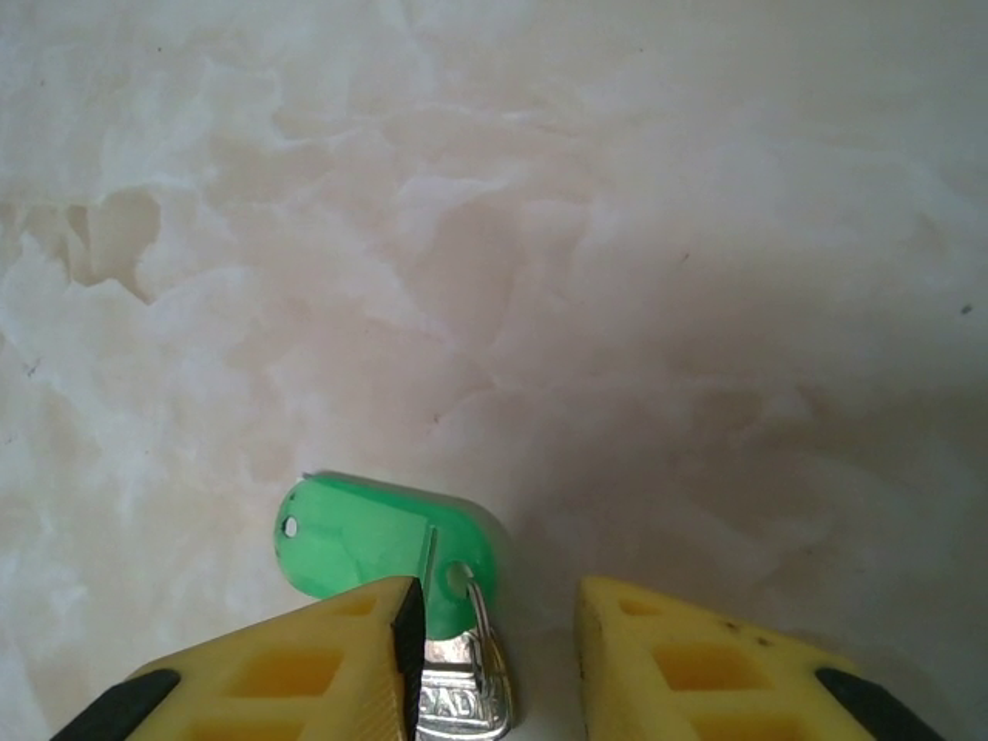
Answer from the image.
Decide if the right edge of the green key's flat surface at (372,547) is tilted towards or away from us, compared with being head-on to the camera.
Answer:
towards
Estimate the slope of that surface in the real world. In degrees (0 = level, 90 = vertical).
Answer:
3 deg
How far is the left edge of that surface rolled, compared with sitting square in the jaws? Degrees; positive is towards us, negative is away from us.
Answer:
-28
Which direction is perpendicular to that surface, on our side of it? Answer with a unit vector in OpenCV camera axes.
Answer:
(-0.47, -0.10, -0.88)
